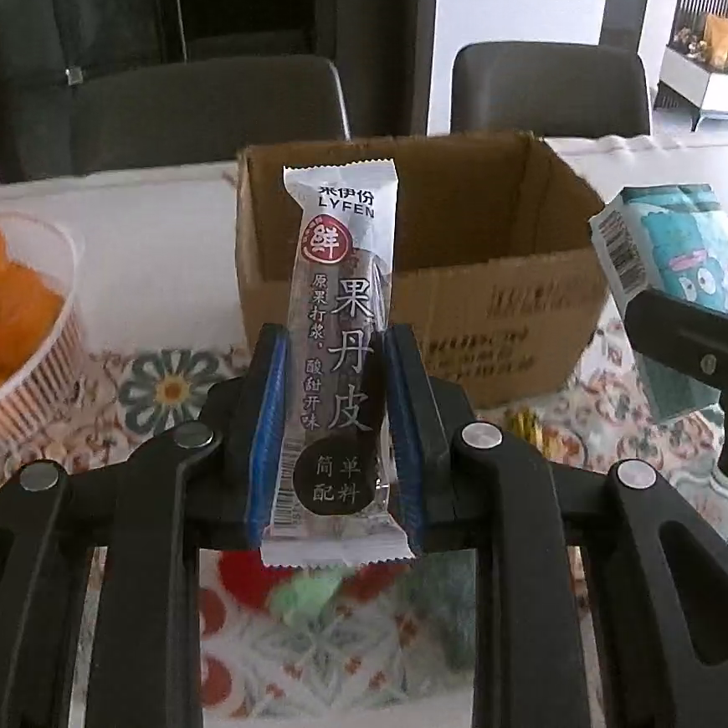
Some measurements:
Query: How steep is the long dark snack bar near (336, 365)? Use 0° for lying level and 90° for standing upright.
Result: 22°
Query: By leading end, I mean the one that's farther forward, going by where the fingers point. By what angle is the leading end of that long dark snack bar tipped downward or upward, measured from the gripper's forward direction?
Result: 43° up
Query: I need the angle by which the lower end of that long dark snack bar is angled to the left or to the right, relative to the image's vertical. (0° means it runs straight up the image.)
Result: 3° left
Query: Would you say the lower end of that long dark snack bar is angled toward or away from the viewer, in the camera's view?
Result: Toward
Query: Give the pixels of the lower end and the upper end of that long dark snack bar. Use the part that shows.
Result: (326, 569) and (346, 158)
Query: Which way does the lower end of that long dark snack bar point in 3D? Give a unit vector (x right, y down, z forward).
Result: [-0.03, 0.97, -0.26]
